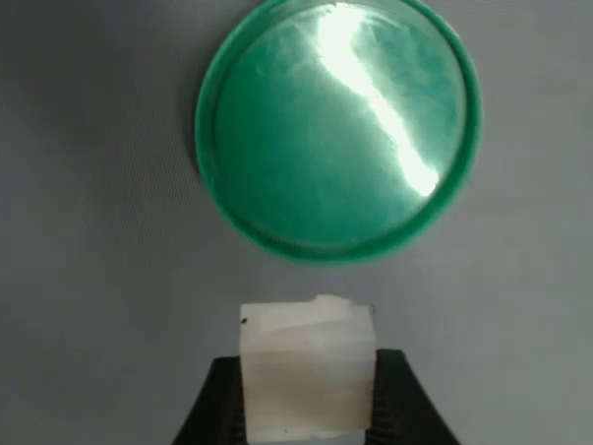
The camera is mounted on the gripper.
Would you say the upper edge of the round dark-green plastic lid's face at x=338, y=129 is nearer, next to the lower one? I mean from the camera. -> Yes
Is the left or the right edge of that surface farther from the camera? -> Right
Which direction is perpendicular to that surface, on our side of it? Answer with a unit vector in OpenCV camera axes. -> [0.07, 0.37, -0.92]
